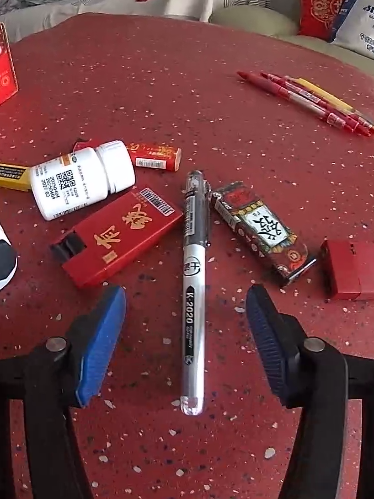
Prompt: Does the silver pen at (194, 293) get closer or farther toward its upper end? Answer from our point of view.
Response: farther

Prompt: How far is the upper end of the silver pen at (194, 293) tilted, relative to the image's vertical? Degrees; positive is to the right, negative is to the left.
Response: 1

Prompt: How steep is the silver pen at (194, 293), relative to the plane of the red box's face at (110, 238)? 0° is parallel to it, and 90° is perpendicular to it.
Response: 4°

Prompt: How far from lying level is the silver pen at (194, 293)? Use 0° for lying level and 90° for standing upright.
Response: 4°

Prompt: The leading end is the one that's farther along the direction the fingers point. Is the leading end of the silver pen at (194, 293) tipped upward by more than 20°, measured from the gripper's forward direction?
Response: yes

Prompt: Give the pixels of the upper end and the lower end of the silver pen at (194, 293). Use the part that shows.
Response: (196, 170) and (191, 415)

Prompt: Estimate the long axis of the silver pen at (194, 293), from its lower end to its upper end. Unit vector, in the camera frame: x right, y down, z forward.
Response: [0.03, -0.89, 0.46]

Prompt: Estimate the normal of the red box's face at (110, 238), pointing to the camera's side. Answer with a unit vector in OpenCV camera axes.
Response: [0.05, -0.52, -0.85]

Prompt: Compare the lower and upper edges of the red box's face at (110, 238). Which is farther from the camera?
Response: upper

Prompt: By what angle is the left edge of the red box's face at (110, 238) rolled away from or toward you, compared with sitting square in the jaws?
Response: toward by 2°

